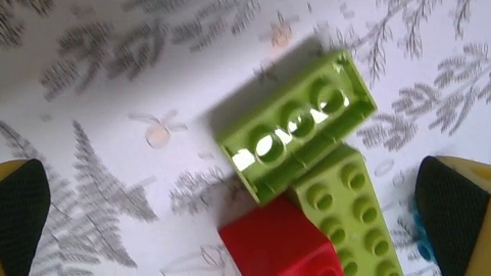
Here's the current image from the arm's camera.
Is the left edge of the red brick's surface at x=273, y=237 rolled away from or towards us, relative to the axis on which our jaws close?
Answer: Away from us
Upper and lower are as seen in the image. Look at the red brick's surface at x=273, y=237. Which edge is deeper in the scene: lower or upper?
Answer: The upper edge
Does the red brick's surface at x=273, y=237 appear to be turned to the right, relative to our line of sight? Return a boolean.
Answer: False
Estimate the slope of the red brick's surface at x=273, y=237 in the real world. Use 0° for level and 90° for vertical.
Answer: 87 degrees
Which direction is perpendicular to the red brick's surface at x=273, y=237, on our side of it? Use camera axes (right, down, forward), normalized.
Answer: x=-0.34, y=-0.82, z=-0.46
